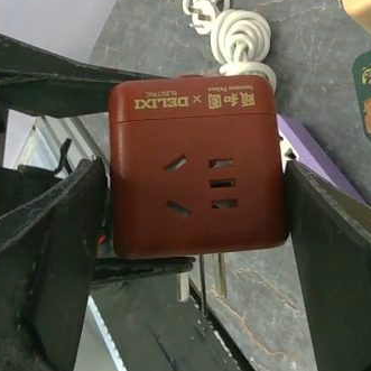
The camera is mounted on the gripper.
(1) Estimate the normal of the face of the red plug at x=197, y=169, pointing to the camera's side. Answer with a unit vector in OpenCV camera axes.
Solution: [-0.01, -0.05, -1.00]
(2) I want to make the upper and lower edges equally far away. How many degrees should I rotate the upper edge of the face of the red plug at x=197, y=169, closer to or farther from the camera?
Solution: turn it closer to the camera by 5°
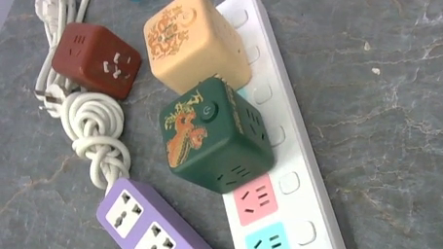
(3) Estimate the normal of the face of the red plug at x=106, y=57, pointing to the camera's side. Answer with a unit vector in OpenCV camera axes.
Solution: [0.69, 0.14, -0.71]
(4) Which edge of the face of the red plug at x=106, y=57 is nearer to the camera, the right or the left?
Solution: the left edge
